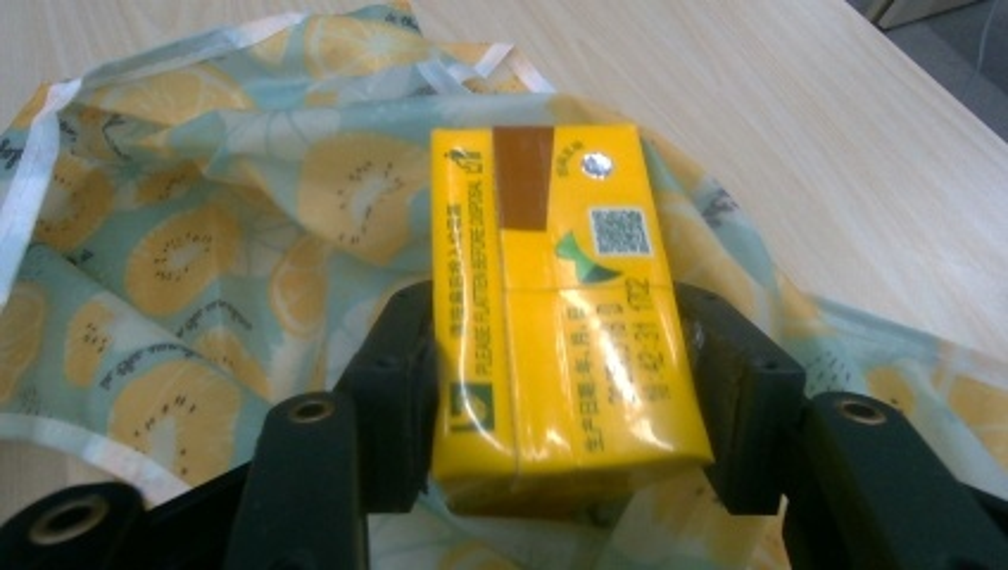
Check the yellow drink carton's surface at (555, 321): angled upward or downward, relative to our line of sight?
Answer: upward
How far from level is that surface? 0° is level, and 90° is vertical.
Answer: 3 deg
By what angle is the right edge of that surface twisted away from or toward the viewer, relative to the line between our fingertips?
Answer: 0 deg
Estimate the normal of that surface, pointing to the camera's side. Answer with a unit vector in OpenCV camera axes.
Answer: [0.01, -0.42, -0.91]
